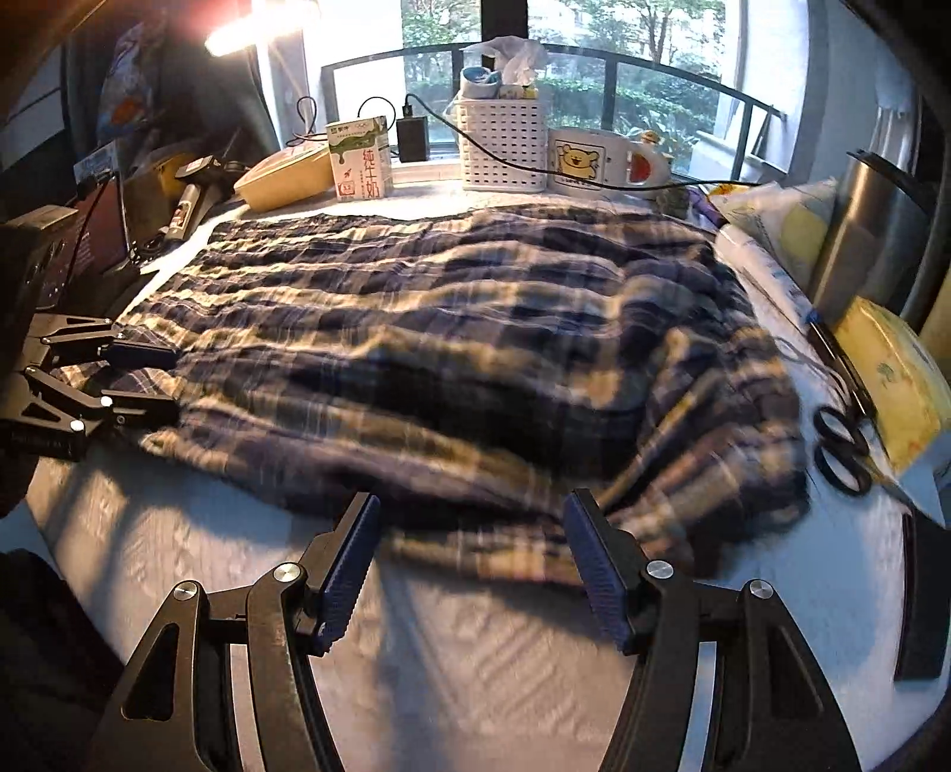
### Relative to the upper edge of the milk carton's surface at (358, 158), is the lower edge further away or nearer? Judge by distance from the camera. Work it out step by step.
Normal (right, down, forward): x=-0.19, y=0.68, z=-0.71
Result: further away

